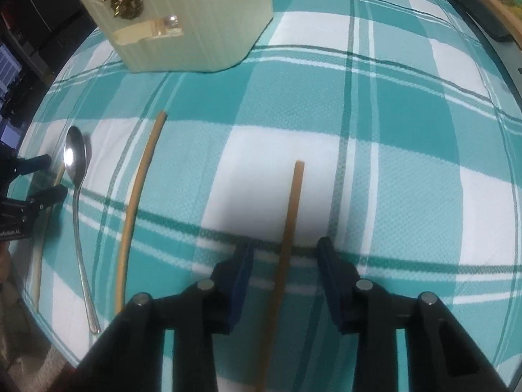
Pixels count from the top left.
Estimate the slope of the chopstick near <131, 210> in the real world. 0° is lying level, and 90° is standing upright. 0°
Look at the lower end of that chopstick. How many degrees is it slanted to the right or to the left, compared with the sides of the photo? To the left by 12°
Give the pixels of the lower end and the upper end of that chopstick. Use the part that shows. <119, 314> and <164, 111>
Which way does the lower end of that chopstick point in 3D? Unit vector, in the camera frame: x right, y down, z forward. x=-0.15, y=0.96, z=-0.24
